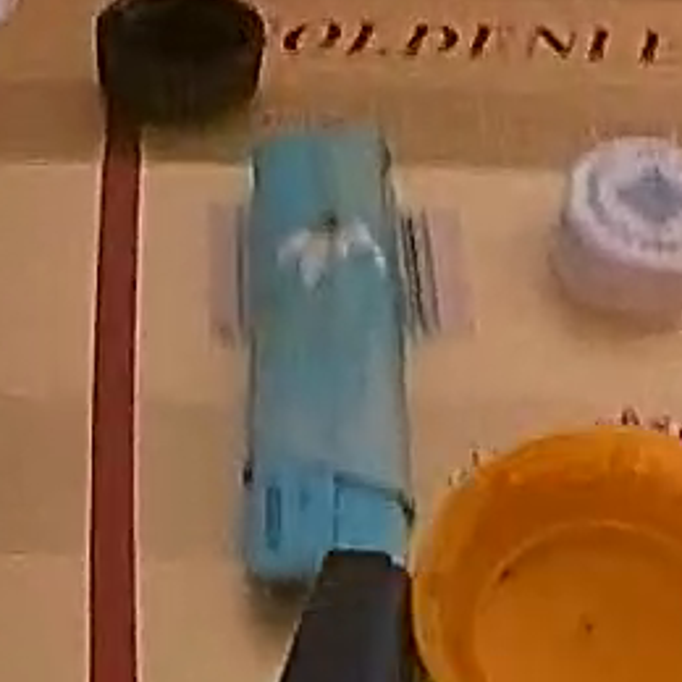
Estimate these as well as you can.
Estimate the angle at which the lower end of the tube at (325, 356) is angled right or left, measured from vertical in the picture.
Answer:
right by 1 deg
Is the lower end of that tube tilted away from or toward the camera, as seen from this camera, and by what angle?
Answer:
toward the camera by 39 deg
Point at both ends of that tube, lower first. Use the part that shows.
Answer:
(331, 589) and (323, 123)
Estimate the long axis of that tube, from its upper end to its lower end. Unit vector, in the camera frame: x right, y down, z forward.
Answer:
[0.02, 0.79, -0.62]
